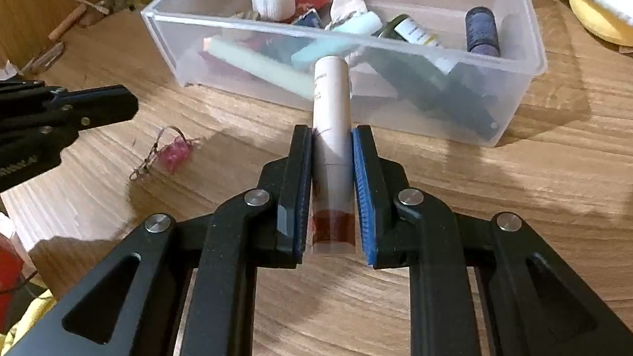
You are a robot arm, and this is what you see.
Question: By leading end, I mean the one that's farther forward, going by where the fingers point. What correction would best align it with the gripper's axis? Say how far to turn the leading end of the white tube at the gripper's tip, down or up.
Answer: turn it 32 degrees down

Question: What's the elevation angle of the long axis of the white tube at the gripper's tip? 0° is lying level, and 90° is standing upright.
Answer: 5 degrees

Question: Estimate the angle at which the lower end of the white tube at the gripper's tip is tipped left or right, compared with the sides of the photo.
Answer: 1 degree right

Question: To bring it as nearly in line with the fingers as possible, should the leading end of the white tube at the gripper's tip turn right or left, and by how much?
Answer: turn it 1 degree right

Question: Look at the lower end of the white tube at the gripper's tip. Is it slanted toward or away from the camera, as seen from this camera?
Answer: toward the camera

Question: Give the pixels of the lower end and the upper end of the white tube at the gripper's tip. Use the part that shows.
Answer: (334, 253) and (329, 56)

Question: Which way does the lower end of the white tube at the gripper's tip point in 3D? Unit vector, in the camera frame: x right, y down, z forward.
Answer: (0.00, 0.93, -0.37)

